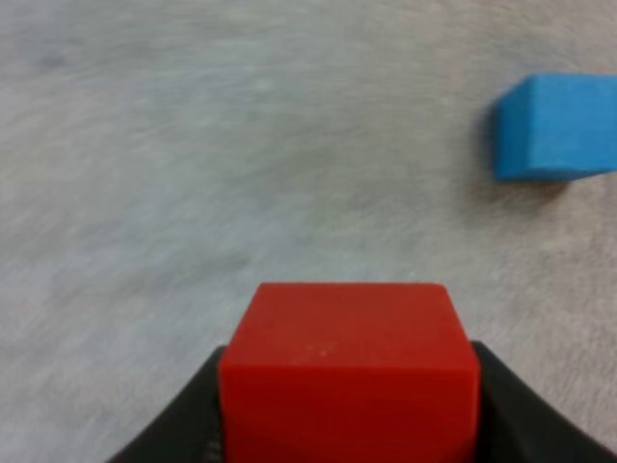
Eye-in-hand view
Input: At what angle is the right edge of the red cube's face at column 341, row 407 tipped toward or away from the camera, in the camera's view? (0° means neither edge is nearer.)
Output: Toward by 1°
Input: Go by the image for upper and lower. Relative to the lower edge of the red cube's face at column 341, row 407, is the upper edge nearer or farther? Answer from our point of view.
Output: Nearer
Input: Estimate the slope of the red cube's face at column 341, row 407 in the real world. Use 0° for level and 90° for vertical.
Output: 13°
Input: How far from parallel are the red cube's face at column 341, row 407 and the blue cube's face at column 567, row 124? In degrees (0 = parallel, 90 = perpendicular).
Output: 15°
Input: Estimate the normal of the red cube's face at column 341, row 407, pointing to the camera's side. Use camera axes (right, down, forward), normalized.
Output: x=-0.07, y=0.21, z=-0.98
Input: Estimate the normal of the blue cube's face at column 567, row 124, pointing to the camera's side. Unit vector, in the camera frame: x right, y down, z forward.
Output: x=0.05, y=-0.03, z=-1.00
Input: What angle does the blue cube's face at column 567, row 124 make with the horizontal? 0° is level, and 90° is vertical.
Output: 3°
